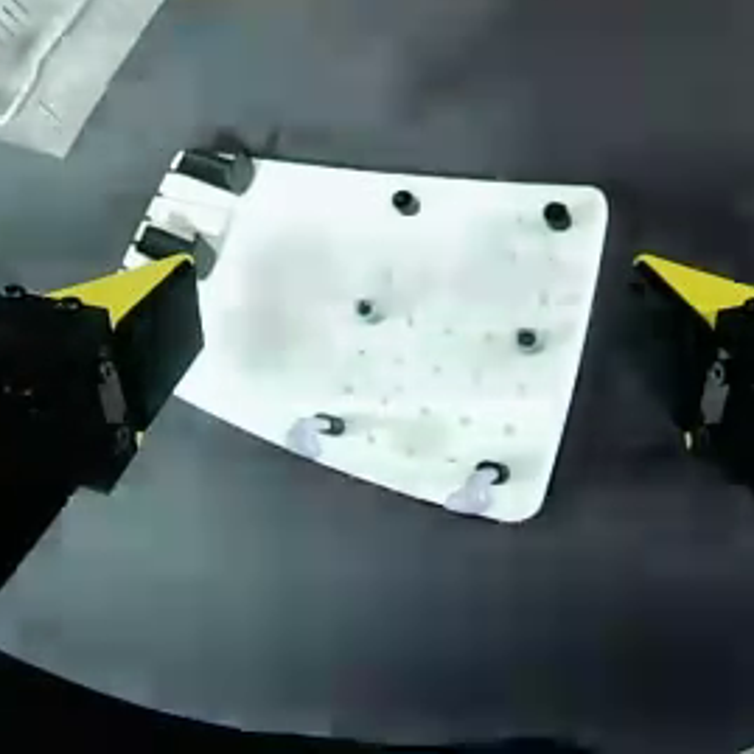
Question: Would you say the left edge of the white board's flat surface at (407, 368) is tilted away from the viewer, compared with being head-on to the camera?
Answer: yes

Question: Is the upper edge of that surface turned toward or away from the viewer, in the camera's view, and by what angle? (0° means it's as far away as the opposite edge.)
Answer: away from the viewer by 13°

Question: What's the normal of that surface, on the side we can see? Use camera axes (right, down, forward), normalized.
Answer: x=-0.43, y=-0.20, z=-0.88

